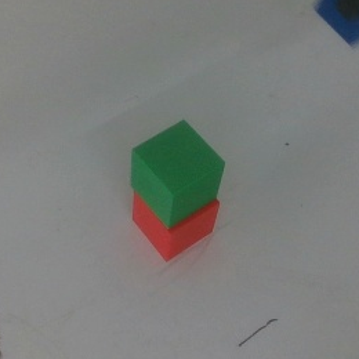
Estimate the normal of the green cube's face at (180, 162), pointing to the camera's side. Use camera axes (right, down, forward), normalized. x=0.07, y=-0.47, z=-0.88
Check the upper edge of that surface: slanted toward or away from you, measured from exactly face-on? Away
